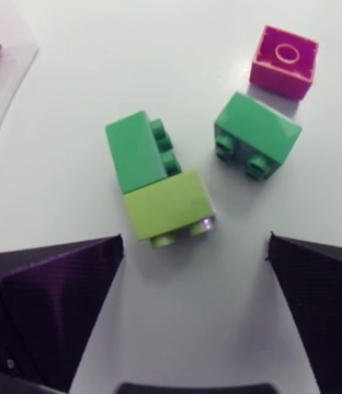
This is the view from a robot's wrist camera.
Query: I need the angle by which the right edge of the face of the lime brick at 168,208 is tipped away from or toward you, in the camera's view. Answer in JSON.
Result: {"direction": "toward", "degrees": 11}
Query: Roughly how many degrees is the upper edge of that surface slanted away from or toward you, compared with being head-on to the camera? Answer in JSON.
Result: {"direction": "away", "degrees": 5}
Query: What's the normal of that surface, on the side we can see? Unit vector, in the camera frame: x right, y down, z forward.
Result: x=-0.18, y=-0.13, z=-0.97
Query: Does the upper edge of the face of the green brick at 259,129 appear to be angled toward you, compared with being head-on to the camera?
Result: No.
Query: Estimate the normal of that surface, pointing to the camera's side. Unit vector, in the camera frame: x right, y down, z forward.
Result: x=-0.19, y=-0.11, z=-0.97
